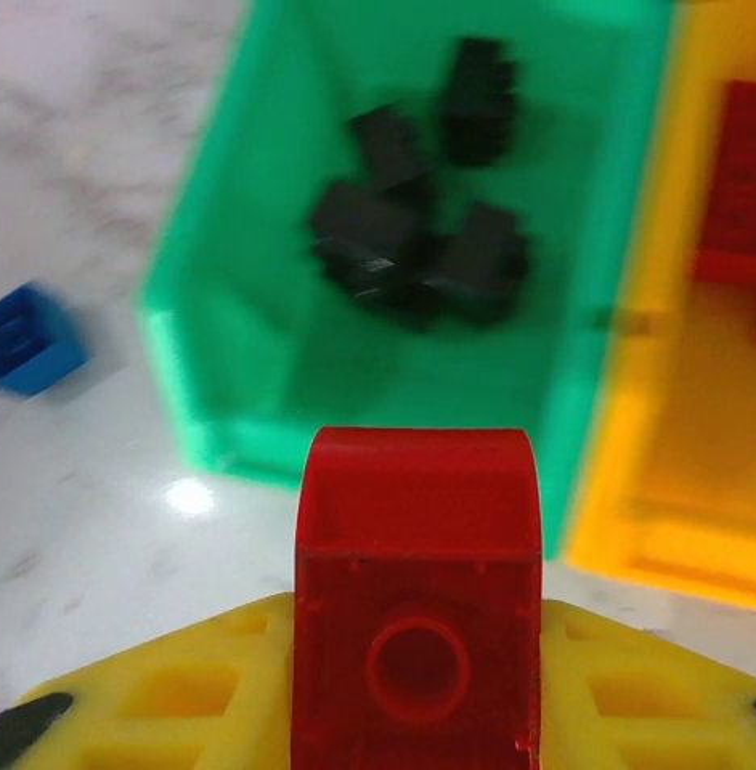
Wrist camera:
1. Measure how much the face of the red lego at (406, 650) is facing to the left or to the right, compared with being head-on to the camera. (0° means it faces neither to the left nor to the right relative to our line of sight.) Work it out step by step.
Normal (right, down, forward): (-0.08, -0.20, -0.98)
Result: 2° left
